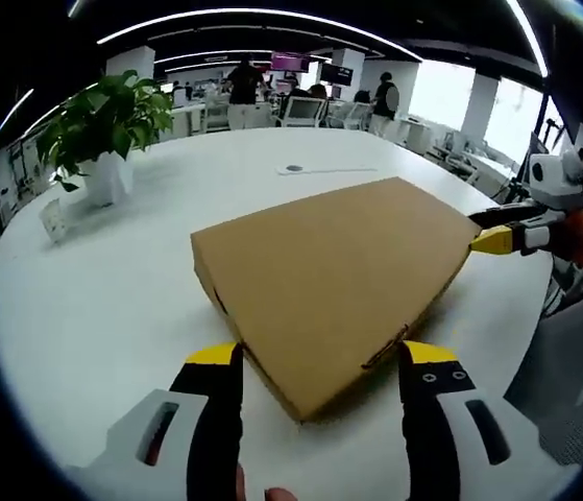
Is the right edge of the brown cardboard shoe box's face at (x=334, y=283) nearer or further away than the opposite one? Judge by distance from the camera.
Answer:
Further away
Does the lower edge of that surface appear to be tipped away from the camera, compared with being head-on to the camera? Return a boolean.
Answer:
False
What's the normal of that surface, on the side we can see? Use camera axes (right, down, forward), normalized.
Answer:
x=0.07, y=-0.71, z=-0.70
